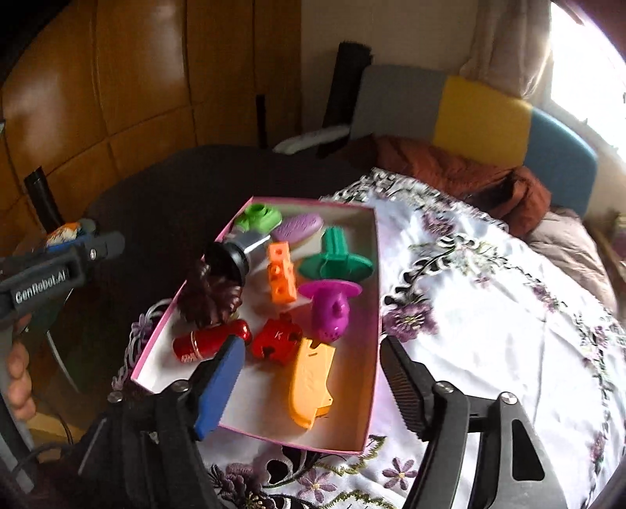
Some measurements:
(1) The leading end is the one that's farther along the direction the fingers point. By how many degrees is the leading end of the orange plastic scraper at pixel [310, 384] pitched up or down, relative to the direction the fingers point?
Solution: 35 degrees up
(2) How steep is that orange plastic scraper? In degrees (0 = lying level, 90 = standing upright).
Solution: 4 degrees
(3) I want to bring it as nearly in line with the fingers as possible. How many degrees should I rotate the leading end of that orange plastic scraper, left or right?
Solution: turn it 9 degrees left
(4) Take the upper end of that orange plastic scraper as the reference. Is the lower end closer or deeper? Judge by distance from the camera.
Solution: closer
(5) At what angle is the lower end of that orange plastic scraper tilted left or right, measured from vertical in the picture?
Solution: 8 degrees left
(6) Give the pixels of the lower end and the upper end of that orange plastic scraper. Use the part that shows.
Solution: [304, 428] and [316, 339]
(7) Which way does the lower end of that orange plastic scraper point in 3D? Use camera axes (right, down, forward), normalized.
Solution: x=-0.12, y=0.70, z=-0.70
